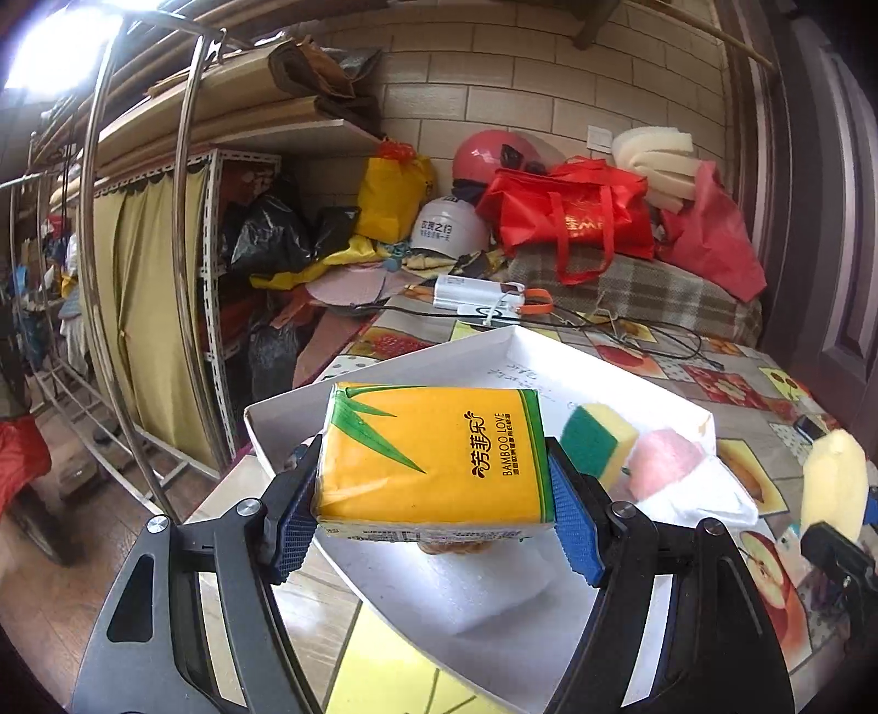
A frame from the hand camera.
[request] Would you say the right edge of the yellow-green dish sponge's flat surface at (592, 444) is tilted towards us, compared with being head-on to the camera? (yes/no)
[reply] yes
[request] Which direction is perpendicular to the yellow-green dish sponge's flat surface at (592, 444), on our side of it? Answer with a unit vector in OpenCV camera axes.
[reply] [-0.86, -0.06, -0.50]
